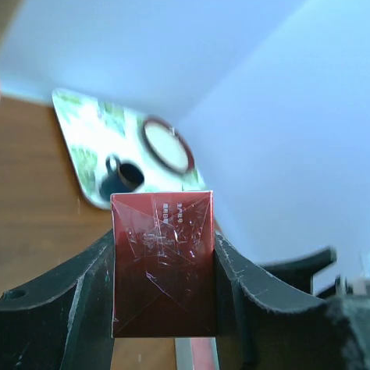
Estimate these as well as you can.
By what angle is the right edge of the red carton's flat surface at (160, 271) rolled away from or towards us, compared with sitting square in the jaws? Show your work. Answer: Normal (right, down, forward): x=-0.04, y=-0.17, z=-0.99
Line between the fingertips: x=1.00, y=0.00, z=0.02
Result: 3 degrees towards us.
